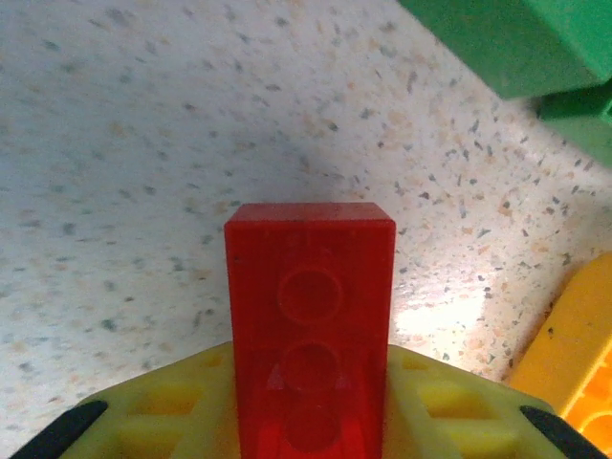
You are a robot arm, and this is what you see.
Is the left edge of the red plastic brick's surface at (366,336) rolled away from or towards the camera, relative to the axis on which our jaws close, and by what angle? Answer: 4 degrees towards
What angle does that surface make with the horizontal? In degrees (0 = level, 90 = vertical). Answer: 2 degrees
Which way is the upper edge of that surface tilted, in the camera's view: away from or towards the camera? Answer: towards
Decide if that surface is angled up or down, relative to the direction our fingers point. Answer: up
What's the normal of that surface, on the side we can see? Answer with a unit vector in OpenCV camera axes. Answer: [0.05, 0.20, -0.98]
